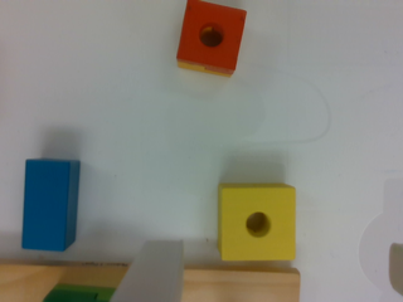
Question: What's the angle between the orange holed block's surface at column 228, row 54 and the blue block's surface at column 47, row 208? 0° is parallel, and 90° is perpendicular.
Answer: 2 degrees

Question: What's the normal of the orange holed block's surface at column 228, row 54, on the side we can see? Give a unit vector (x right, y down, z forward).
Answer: [0.00, 0.02, -1.00]

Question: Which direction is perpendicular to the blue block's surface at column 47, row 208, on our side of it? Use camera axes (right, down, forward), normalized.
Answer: [0.04, 0.02, -1.00]

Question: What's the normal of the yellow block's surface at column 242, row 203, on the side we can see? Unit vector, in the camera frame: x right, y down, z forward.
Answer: [0.04, 0.03, -1.00]

